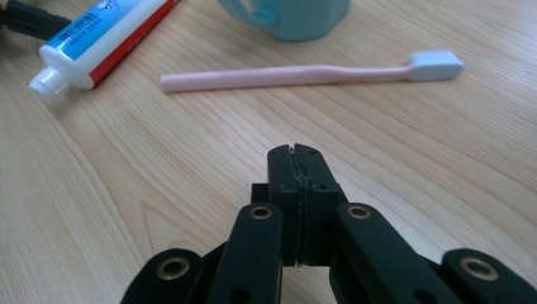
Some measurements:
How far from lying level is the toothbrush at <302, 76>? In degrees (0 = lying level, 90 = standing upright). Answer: 0 degrees.
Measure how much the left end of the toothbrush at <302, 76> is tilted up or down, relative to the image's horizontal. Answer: Down by 2 degrees.
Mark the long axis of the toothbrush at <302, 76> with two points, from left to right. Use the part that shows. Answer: <160, 82> and <463, 70>
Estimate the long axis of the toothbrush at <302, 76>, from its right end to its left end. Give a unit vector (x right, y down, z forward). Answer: [-0.99, 0.00, 0.17]
